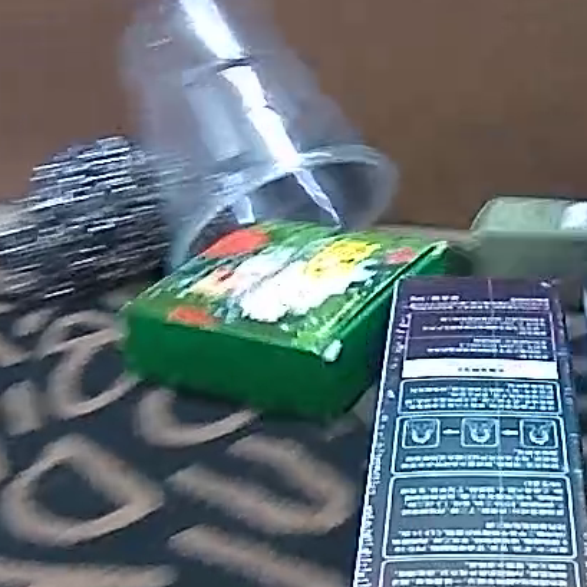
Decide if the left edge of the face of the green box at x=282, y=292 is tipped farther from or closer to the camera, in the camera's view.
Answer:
farther from the camera
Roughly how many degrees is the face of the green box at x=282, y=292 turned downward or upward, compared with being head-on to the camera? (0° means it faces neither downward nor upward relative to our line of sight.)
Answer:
58 degrees upward
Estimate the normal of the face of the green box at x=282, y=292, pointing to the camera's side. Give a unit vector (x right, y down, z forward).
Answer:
(-0.13, -0.84, -0.53)
